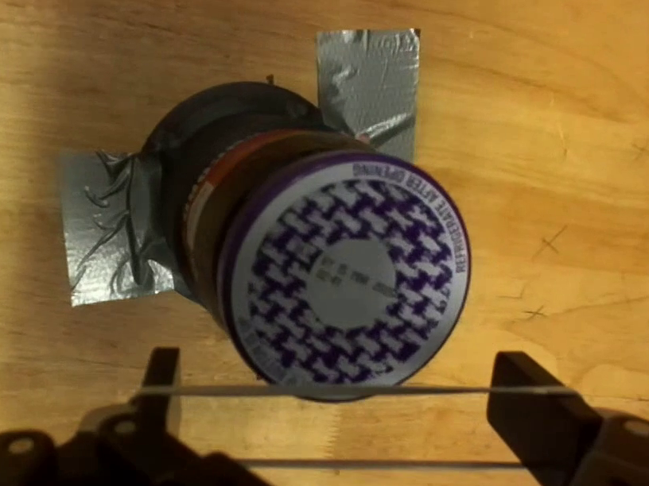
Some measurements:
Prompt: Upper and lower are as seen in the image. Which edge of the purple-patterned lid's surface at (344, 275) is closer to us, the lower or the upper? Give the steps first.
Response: Normal (right, down, forward): x=0.32, y=0.22, z=-0.92
Result: Upper

